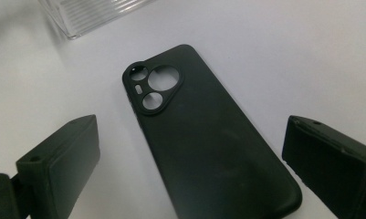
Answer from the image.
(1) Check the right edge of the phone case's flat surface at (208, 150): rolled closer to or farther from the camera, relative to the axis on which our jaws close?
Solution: Closer to the camera
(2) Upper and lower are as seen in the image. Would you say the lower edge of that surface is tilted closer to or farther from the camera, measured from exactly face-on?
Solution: Closer to the camera
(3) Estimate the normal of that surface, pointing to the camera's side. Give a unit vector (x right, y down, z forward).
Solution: x=-0.12, y=-0.48, z=-0.87
